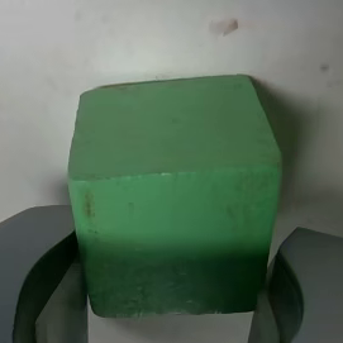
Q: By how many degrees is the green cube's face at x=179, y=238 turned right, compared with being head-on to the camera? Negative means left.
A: 5
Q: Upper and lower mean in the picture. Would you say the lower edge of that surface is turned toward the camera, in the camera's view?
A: No.
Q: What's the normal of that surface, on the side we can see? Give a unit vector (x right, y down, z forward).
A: [0.06, 0.43, -0.90]
